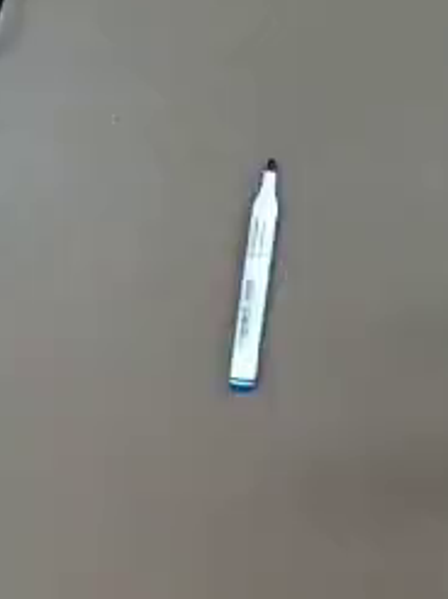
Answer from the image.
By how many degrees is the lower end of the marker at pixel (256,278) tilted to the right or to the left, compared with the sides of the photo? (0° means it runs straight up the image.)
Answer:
8 deg left
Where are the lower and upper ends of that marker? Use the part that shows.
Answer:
(240,391) and (271,161)
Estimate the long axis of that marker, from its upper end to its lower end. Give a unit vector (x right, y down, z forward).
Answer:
[-0.13, 0.99, 0.02]
